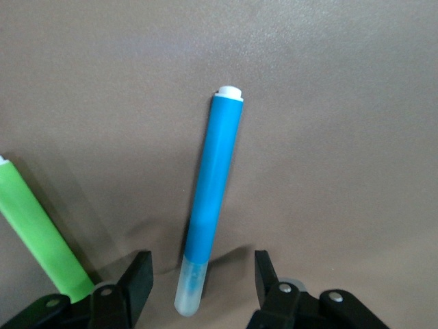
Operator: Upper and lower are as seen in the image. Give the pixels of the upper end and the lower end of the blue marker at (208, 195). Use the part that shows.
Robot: (230, 86) and (184, 315)
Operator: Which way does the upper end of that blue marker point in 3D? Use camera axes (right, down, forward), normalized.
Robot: [0.20, -0.96, -0.18]
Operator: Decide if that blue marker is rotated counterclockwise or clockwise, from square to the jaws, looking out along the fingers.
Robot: Clockwise.
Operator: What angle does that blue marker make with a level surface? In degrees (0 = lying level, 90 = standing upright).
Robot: 1°.
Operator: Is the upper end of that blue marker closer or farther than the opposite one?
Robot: Closer.
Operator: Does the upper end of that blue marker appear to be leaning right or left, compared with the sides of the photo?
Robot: Right.
